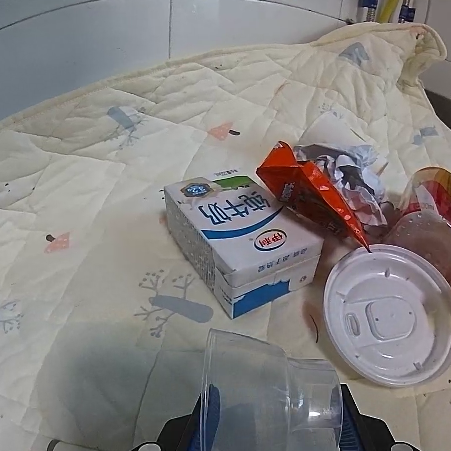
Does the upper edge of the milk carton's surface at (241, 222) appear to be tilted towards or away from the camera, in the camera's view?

Away from the camera.

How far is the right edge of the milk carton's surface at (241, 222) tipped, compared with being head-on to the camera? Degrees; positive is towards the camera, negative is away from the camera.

-3

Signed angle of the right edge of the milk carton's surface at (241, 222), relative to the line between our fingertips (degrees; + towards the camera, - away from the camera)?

-5

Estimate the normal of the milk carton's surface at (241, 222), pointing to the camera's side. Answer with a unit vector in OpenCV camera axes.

x=-0.01, y=-0.80, z=-0.60

